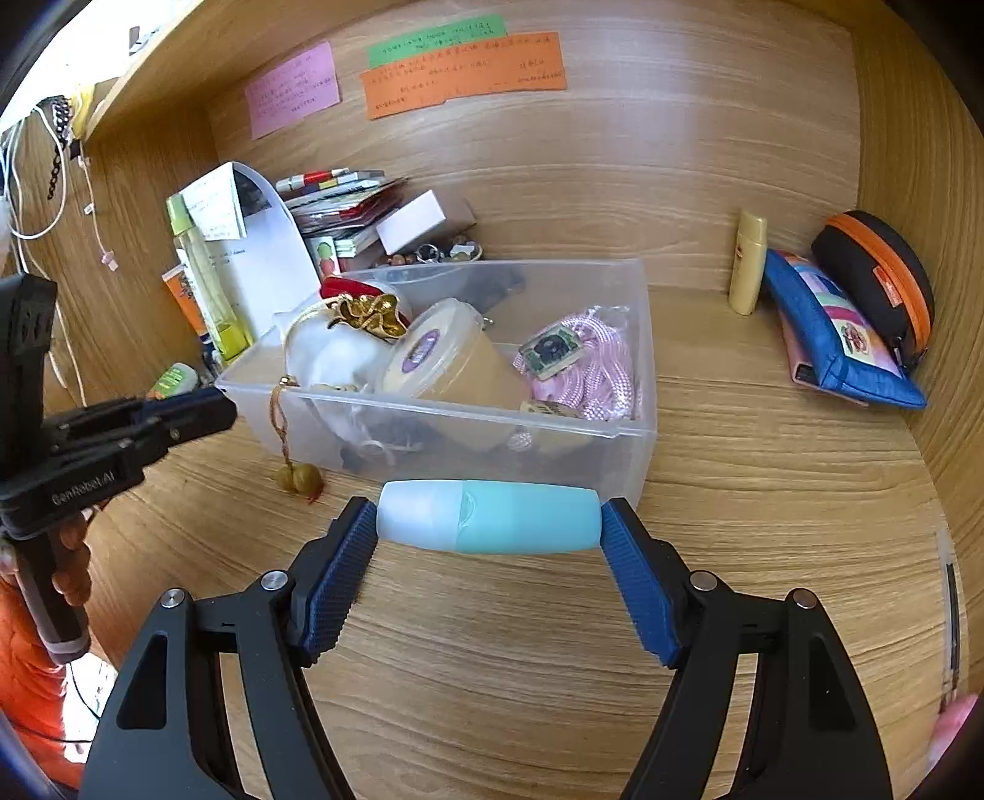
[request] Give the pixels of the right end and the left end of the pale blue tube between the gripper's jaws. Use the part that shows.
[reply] (600, 521) and (377, 510)
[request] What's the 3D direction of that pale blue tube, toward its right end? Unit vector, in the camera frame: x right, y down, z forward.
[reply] [1.00, 0.04, -0.02]
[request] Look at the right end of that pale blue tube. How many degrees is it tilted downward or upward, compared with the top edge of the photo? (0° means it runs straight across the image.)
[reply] downward by 3°
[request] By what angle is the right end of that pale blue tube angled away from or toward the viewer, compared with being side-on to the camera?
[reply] toward the viewer by 1°
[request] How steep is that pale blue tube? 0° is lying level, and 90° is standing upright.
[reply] 9°
